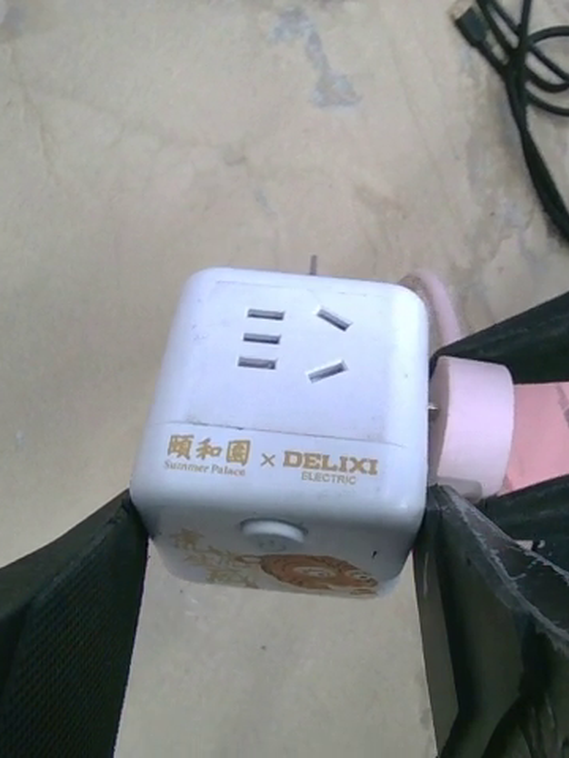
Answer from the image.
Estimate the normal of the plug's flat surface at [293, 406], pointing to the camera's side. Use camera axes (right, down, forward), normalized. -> (0.01, -0.55, -0.83)
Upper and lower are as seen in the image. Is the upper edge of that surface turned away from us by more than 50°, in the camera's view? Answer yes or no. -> No
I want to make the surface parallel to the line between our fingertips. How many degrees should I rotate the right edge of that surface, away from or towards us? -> Turn it 3° towards us
